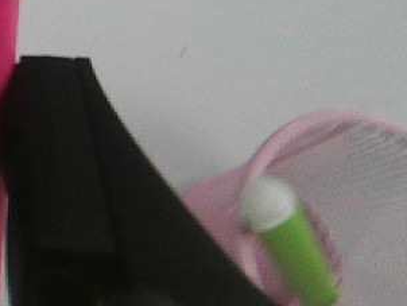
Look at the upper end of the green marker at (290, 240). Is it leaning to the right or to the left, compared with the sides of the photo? left
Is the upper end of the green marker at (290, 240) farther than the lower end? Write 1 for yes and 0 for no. 0
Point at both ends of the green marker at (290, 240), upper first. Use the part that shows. (255, 180) and (328, 305)
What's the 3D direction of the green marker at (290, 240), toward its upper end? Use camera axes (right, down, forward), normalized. x=-0.36, y=-0.63, z=-0.69
